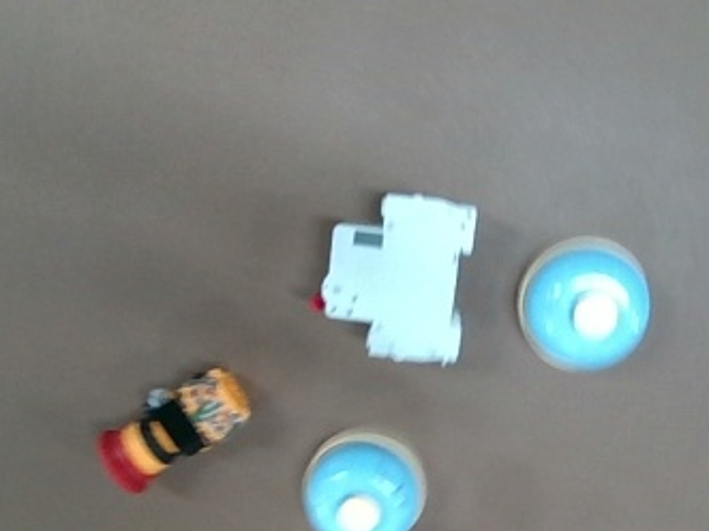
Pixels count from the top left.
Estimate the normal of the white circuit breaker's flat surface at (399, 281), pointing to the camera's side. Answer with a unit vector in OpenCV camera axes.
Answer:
[-0.10, 0.12, -0.99]
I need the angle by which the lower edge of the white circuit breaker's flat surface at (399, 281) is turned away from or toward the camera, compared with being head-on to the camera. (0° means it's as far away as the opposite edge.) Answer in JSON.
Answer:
{"direction": "away", "degrees": 8}
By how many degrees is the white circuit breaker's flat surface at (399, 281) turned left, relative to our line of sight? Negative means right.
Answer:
3
